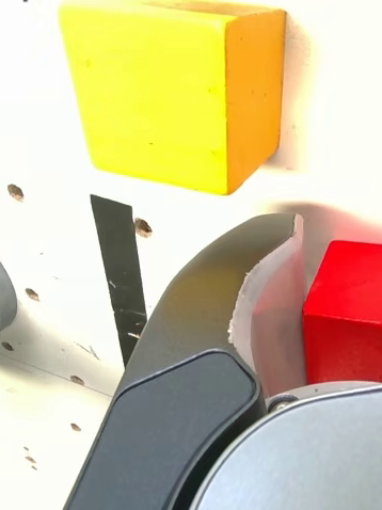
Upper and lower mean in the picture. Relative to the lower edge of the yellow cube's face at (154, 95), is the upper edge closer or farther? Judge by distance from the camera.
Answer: Closer
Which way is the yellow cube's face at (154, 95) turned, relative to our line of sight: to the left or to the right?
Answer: Left
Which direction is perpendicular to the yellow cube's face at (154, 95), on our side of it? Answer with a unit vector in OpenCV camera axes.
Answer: (-0.46, 0.53, -0.71)
